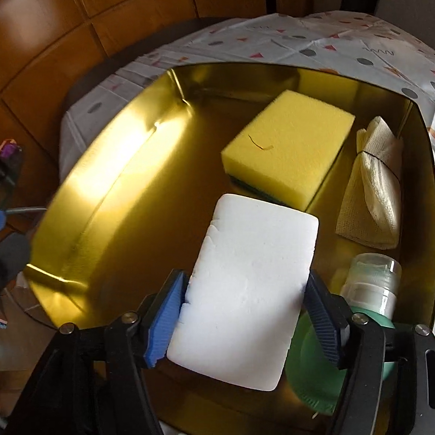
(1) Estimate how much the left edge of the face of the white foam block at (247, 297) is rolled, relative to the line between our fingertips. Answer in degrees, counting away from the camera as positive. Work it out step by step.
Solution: Normal (right, down, forward): (-0.14, -0.41, -0.90)
Line between the fingertips: (0.99, 0.00, -0.11)
Result: 2
